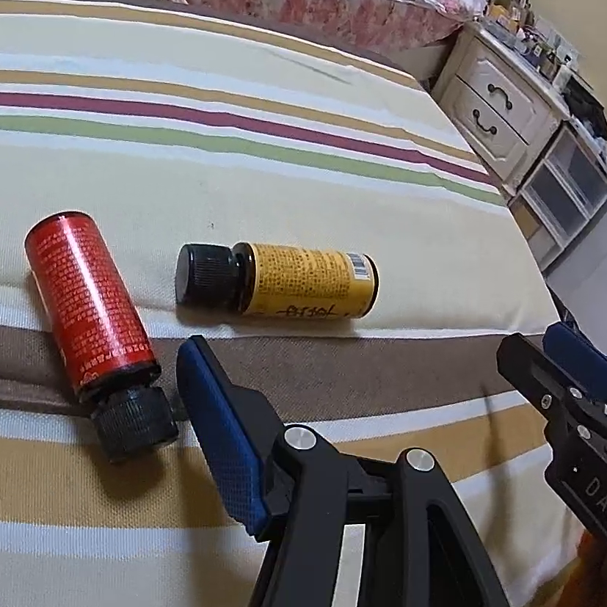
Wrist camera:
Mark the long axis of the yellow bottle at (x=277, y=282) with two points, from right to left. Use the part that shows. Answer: (x=378, y=289) and (x=175, y=274)
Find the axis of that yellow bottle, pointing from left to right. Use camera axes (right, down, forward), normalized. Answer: x=0.89, y=0.06, z=0.45
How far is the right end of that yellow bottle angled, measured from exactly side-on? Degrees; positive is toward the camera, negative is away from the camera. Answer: -25
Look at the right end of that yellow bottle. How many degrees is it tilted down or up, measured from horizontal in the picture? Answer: Down by 4 deg
